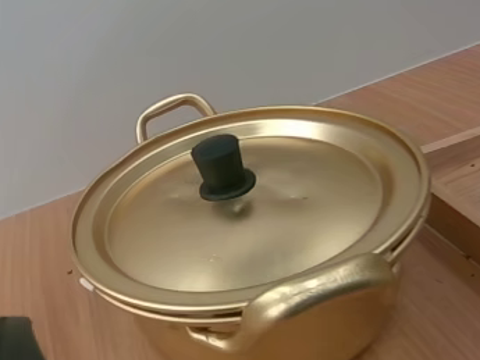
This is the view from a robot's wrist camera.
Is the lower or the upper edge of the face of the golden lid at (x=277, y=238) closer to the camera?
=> The lower edge
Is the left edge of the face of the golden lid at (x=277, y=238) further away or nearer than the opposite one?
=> Further away
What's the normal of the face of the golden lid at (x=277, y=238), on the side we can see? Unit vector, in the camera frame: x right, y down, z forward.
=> (-0.21, -0.83, -0.52)
